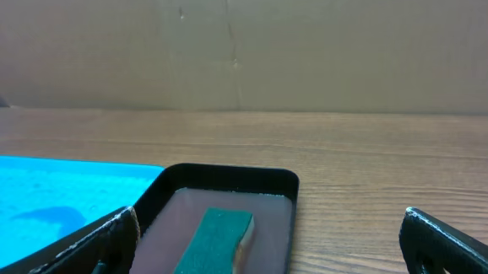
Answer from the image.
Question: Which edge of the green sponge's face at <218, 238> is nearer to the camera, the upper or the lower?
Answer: Lower

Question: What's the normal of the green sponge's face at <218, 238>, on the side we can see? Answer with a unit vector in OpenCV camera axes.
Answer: [-0.06, -0.88, -0.46]

